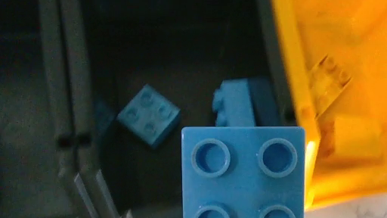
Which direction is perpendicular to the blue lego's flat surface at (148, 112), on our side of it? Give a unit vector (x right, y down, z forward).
[0.06, -0.33, -0.94]
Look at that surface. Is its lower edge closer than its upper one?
Yes
